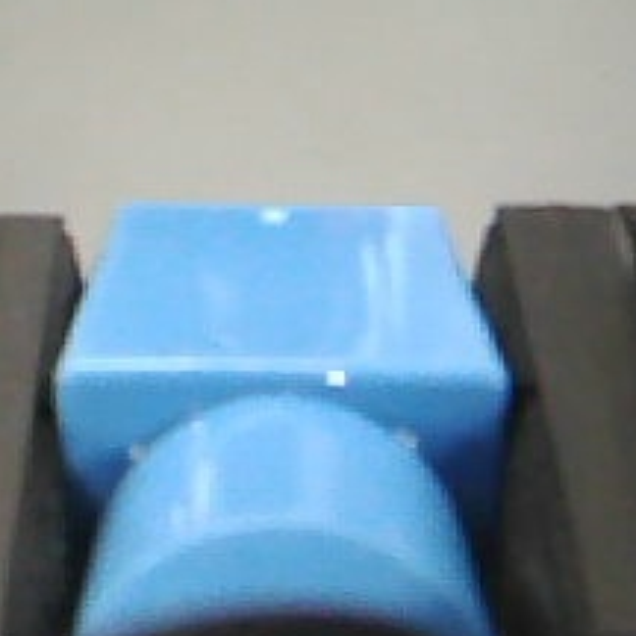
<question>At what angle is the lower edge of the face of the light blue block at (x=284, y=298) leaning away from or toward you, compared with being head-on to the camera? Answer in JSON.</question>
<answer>{"direction": "toward", "degrees": 54}</answer>
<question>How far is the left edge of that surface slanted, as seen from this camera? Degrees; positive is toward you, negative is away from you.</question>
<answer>4</answer>
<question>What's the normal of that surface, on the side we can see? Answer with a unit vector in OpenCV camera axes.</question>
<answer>(0.06, -0.81, -0.59)</answer>
